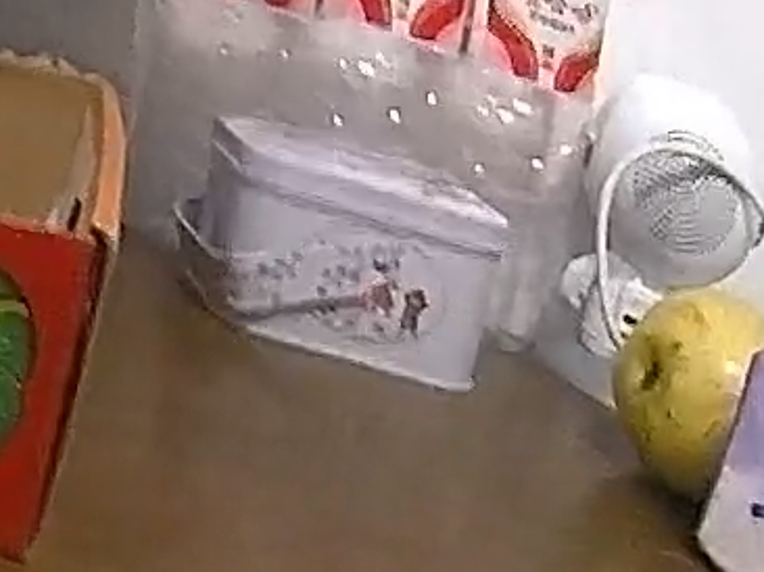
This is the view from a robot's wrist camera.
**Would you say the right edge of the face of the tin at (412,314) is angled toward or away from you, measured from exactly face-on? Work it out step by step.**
Normal (right, down, forward): [0.30, 0.23, -0.93]
Result: away

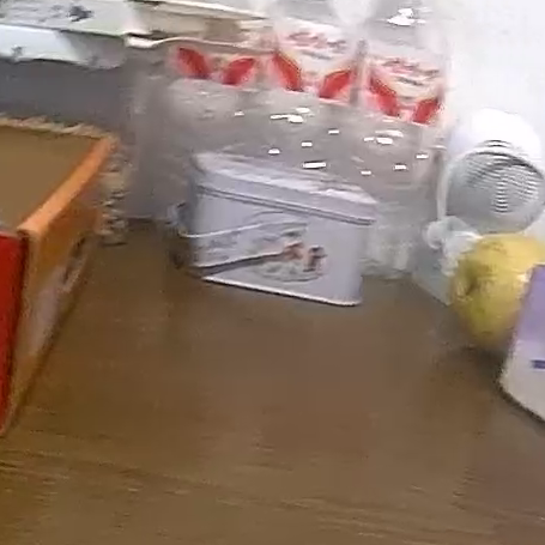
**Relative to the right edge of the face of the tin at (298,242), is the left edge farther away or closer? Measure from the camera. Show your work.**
Normal (right, down, forward): [0.20, 0.22, -0.95]
Result: closer

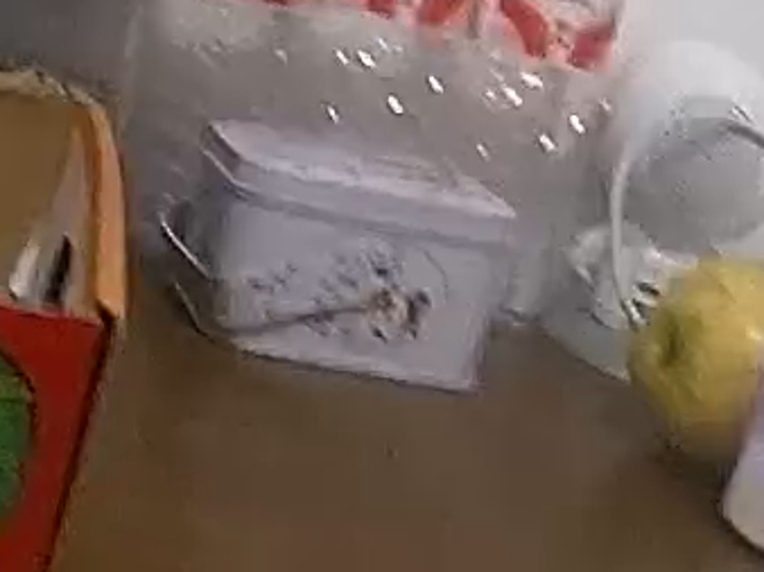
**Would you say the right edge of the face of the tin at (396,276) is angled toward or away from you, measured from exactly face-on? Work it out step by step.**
Normal (right, down, forward): [0.32, 0.23, -0.92]
Result: away

